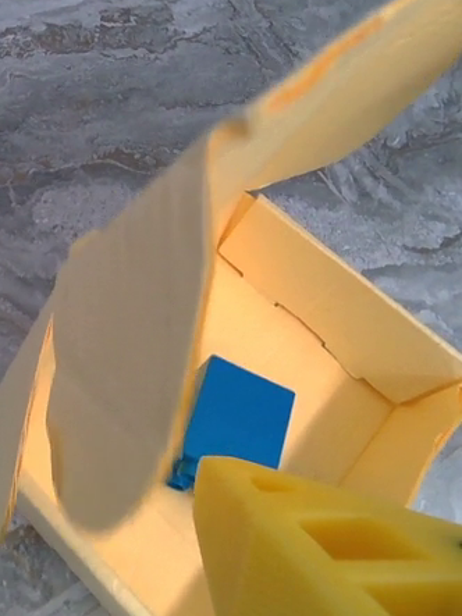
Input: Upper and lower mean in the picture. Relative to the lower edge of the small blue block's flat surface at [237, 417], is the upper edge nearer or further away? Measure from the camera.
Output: Further away
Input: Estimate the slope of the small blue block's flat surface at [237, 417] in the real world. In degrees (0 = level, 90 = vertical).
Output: 2 degrees
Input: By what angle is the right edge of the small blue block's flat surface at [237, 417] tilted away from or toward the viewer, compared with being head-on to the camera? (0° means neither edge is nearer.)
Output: Away from the viewer by 26 degrees
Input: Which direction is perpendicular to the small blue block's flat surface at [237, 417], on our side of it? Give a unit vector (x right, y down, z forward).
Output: (0.40, -0.45, -0.80)
